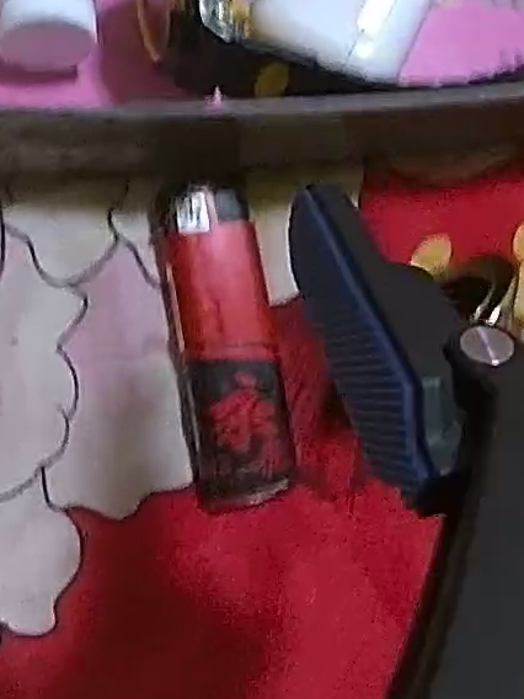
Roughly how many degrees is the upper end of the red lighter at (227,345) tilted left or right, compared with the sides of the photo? 9 deg left
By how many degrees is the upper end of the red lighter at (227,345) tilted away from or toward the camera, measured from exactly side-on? 0 deg
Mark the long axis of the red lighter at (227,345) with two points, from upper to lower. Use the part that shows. (201,184) and (250,504)
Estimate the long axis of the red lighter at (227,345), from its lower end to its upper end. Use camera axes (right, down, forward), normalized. (-0.17, -0.99, -0.01)
